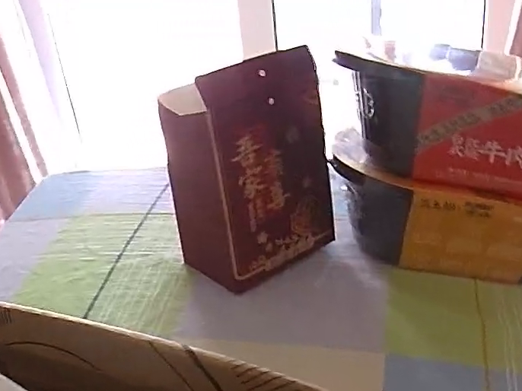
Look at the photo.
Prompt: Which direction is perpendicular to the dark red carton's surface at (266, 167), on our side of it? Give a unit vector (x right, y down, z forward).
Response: [0.68, 0.24, -0.69]

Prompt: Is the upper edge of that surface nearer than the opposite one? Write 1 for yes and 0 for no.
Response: 1

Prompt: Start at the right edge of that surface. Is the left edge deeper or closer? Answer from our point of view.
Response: closer

